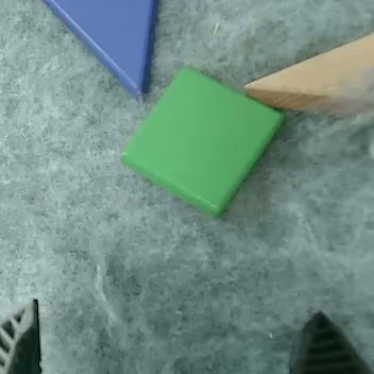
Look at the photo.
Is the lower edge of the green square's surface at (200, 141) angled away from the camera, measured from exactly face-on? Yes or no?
No.

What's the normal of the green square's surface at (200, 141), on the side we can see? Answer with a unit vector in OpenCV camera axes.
x=-0.03, y=-0.31, z=-0.95

